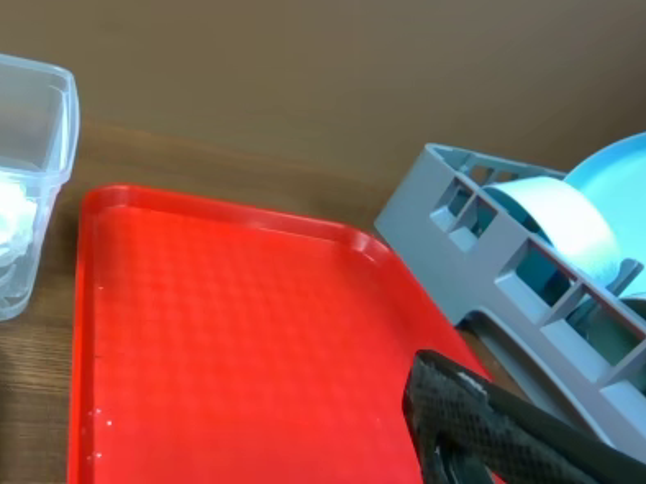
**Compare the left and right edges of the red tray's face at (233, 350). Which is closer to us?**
the left edge

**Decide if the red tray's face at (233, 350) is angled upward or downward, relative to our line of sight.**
upward

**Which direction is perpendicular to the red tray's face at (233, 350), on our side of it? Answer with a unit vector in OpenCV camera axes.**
(0.40, -0.79, -0.46)

